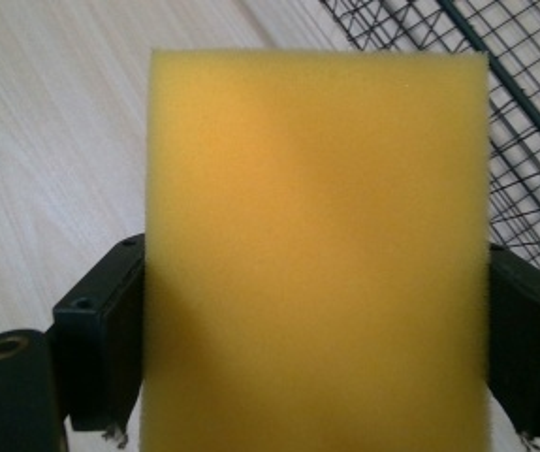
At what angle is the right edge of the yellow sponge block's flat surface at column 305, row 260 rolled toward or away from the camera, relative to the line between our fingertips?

Toward by 1 degree.

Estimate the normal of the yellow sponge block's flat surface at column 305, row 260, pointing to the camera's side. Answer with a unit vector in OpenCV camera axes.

(0.00, 0.04, -1.00)

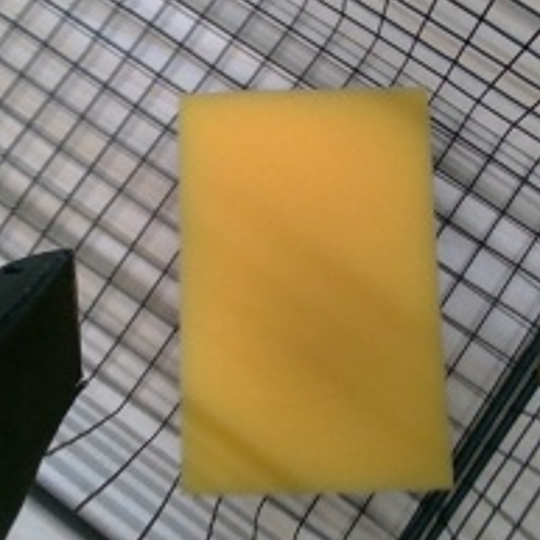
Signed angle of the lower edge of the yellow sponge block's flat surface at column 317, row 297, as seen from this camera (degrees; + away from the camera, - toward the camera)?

-1

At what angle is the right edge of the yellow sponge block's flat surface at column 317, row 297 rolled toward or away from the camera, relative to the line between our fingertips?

Toward by 2 degrees.

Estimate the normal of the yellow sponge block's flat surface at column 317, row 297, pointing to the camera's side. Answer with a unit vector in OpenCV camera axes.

(0.01, -0.07, -1.00)

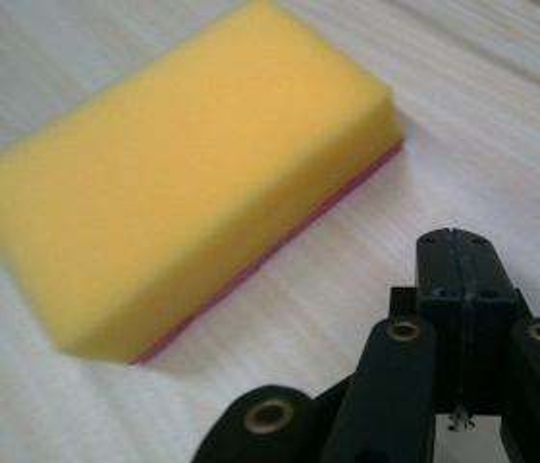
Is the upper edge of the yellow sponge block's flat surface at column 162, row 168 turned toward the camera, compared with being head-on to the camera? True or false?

False.

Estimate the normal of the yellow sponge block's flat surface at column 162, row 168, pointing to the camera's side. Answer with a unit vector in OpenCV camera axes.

(-0.36, -0.39, -0.85)

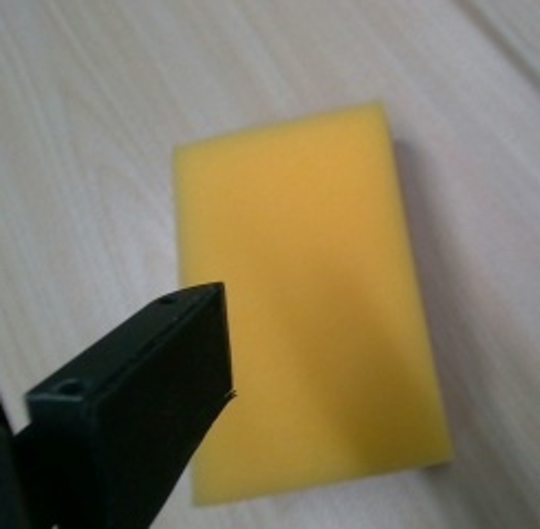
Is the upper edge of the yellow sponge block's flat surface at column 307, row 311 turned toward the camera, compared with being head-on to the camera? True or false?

False.

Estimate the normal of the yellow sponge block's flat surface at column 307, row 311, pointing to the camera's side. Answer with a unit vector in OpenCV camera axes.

(-0.36, -0.23, -0.90)

